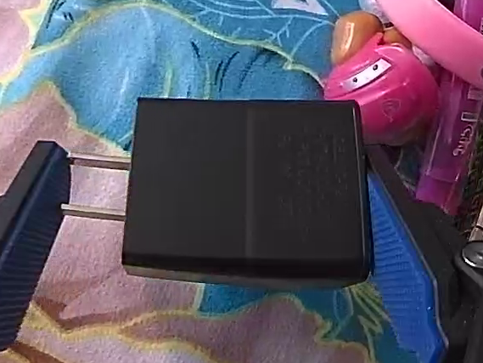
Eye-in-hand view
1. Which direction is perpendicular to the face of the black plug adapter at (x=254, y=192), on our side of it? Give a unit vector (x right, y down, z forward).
x=0.09, y=-0.28, z=-0.96
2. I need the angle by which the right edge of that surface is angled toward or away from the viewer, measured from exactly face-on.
Away from the viewer by 6°
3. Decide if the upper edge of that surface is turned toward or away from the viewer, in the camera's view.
Away from the viewer
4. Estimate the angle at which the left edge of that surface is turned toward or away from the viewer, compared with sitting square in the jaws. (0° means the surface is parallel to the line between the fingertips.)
0°
